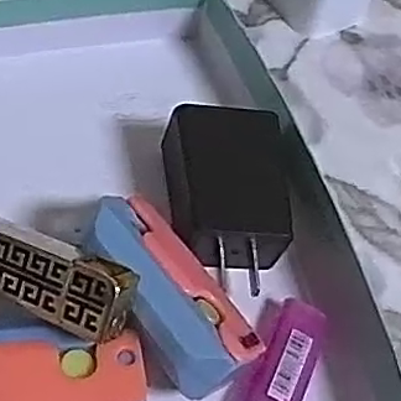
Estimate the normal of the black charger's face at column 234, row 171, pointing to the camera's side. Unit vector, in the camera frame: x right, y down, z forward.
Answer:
(0.26, -0.47, -0.84)
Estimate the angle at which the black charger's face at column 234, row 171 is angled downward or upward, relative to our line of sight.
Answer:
Upward by 32°.
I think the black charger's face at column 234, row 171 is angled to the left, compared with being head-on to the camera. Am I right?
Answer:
Nope.
